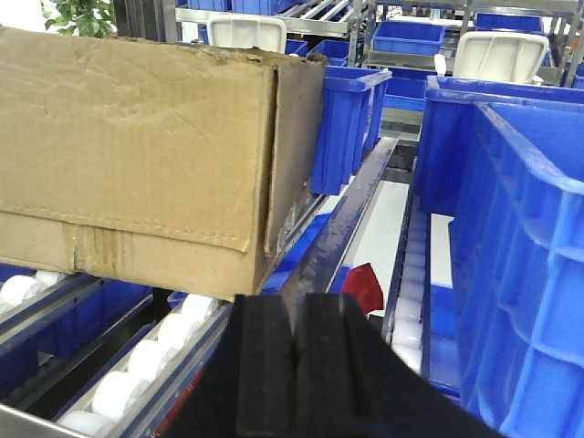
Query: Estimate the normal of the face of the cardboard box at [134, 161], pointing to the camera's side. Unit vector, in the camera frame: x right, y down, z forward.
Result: x=-0.17, y=0.36, z=-0.92
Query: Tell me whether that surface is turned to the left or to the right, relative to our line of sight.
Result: Left
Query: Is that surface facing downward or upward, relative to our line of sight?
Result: Down
